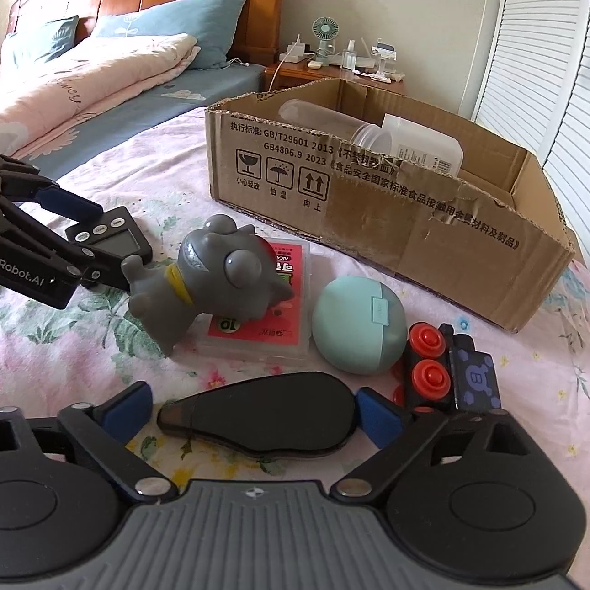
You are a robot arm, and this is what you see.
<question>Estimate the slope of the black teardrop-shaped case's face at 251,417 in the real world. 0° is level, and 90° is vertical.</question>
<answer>28 degrees</answer>
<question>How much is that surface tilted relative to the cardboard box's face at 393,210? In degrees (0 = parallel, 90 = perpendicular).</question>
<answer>64 degrees</answer>
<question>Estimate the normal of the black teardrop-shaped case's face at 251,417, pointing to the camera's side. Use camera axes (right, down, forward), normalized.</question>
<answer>[0.06, -0.25, -0.97]</answer>
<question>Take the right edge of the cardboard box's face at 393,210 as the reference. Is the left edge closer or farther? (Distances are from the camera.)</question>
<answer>farther</answer>
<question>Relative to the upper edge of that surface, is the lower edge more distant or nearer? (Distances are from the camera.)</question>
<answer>more distant</answer>
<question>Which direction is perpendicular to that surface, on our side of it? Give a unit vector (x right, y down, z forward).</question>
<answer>[-0.48, 0.60, -0.64]</answer>
